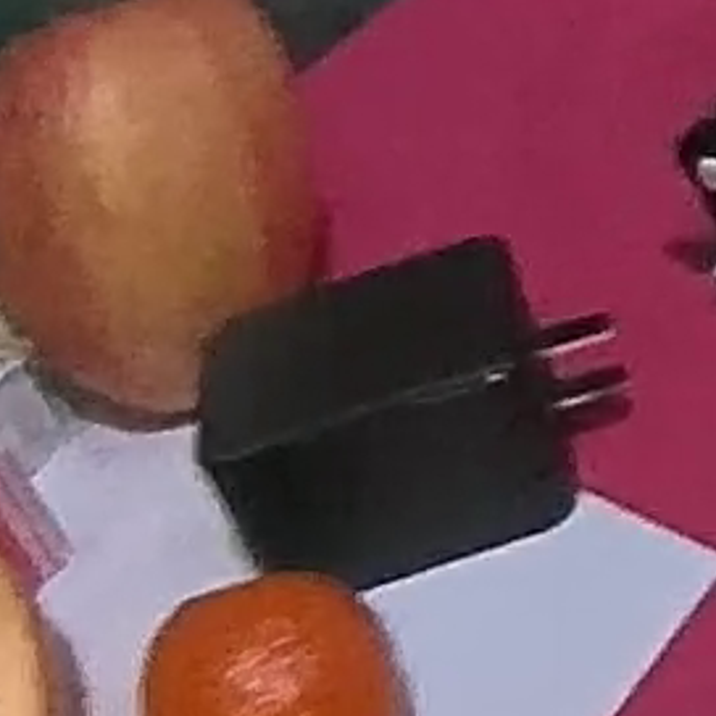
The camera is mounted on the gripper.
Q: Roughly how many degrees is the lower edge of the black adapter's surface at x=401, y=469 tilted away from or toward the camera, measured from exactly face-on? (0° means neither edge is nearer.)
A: Away by 39 degrees.
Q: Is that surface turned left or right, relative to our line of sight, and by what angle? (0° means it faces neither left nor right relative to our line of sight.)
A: Right by 3 degrees.
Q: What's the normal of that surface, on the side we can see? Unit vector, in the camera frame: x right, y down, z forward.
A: x=0.00, y=0.58, z=-0.81
